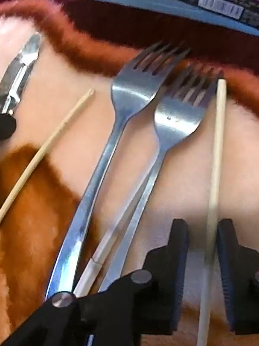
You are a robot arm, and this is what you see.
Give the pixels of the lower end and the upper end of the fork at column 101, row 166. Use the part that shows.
column 56, row 303 and column 163, row 36
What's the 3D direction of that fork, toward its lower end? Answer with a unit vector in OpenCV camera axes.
[-0.39, 0.92, 0.09]
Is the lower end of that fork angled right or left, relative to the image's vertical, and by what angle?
left by 22°
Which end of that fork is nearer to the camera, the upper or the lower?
upper
